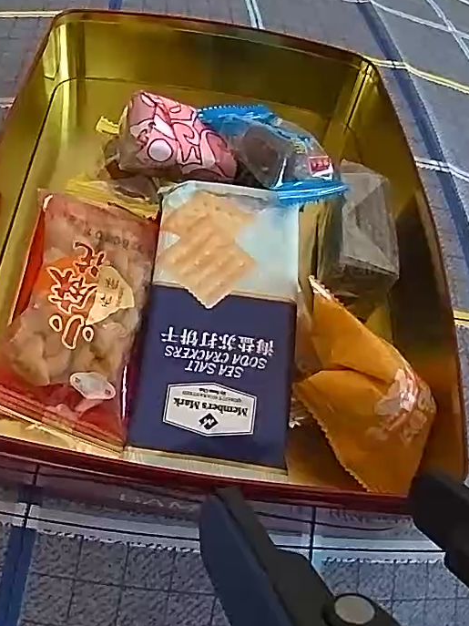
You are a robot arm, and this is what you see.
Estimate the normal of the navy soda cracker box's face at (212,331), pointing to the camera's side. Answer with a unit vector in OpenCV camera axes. x=0.11, y=-0.42, z=-0.90
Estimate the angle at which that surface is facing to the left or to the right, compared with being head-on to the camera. 5 degrees right
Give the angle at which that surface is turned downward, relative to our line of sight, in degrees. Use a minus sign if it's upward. -23
